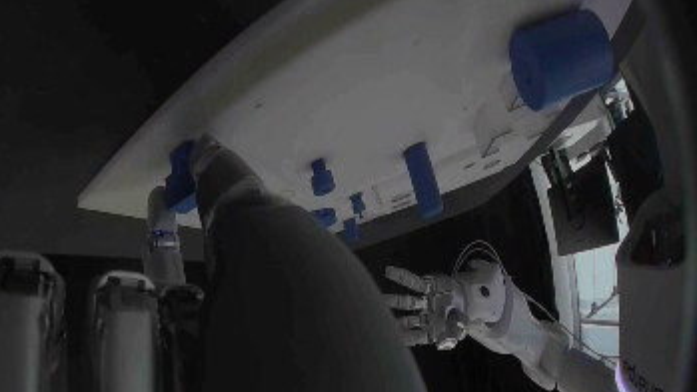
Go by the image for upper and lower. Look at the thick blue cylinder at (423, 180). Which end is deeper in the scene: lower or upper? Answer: the upper end
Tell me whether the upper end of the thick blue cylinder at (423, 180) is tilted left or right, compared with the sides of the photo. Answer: left
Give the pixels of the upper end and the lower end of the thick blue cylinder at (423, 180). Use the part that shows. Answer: (413, 145) and (433, 216)
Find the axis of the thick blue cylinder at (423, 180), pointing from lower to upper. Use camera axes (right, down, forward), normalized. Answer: [-0.30, -0.93, 0.18]
